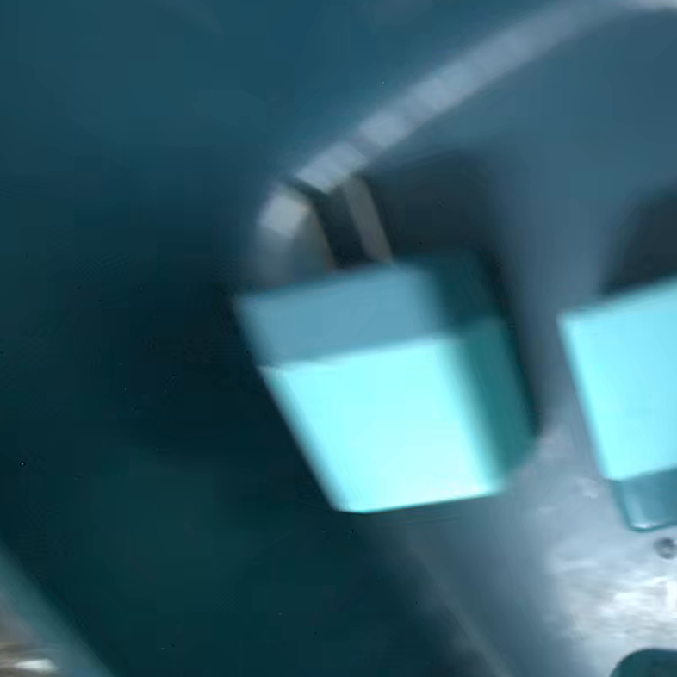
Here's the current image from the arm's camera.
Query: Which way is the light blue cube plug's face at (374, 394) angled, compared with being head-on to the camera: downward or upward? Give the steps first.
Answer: Normal (right, down, forward): (-0.54, 0.20, -0.82)
Result: down
